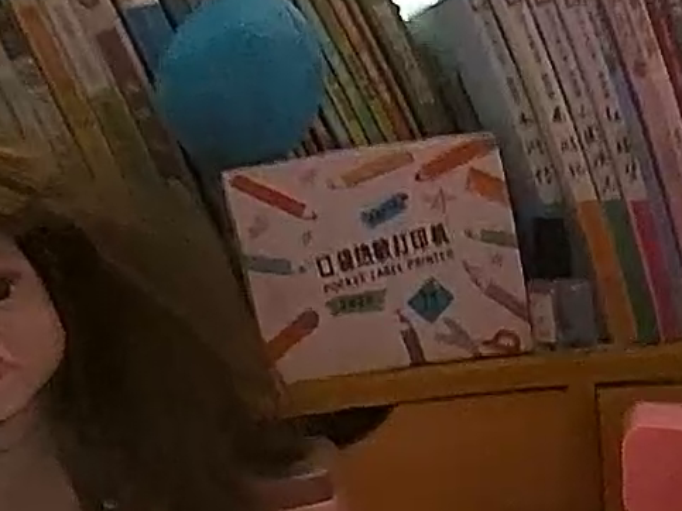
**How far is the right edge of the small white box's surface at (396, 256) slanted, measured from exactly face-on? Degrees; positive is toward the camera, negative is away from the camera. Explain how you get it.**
Normal (right, down, forward): x=0.12, y=0.01, z=-0.99
Result: -10

